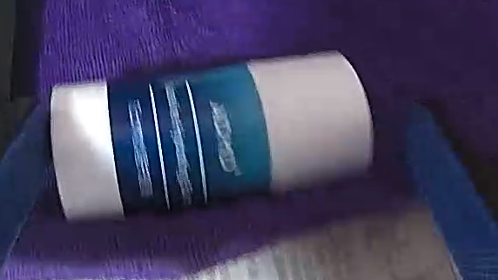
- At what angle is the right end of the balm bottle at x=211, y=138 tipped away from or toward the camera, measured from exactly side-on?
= Away by 4°.
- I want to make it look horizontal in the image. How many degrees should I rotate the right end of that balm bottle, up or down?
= Turn it down by 10°.
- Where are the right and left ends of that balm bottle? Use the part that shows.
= x=368, y=104 and x=53, y=161
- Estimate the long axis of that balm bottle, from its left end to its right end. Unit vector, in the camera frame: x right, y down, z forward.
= [0.97, -0.20, 0.13]
